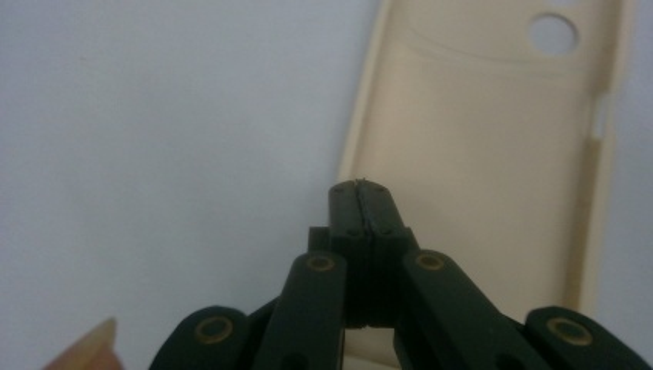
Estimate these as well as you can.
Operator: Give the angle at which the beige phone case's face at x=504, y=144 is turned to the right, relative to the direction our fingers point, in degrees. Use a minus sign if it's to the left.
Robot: -7
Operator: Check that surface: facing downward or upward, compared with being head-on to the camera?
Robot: Upward.
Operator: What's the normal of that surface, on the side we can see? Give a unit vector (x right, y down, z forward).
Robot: (-0.10, -0.15, -0.98)
